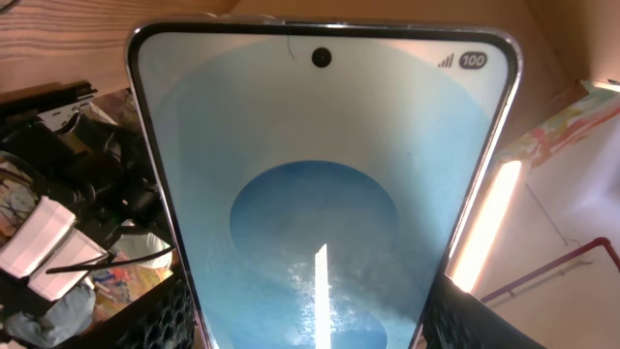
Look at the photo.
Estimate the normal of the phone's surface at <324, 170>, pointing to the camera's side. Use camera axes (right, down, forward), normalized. (-0.02, 0.47, -0.88)
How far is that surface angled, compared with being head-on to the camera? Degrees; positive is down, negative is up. 27
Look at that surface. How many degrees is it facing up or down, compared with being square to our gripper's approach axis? 2° down.
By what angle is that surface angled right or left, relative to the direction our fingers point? 1° left.
